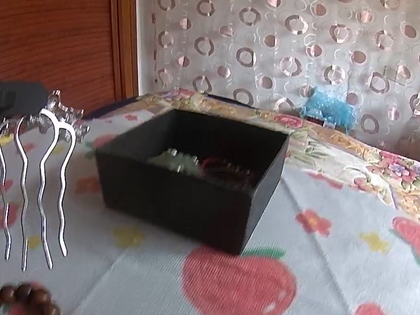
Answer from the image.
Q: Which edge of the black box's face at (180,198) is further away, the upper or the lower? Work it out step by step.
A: Normal (right, down, forward): [-0.41, 0.38, -0.83]
Result: the lower edge
